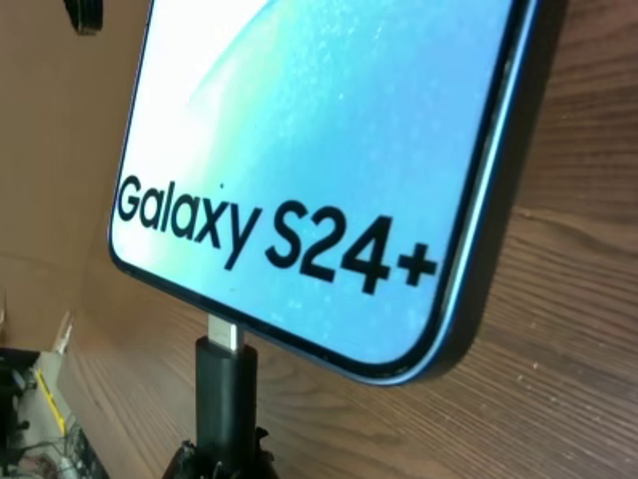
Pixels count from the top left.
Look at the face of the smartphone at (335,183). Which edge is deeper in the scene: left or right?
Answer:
left
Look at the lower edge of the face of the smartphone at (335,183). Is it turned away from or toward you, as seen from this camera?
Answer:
toward
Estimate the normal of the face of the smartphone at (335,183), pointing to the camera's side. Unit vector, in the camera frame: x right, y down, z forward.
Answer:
[-0.62, -0.15, -0.77]
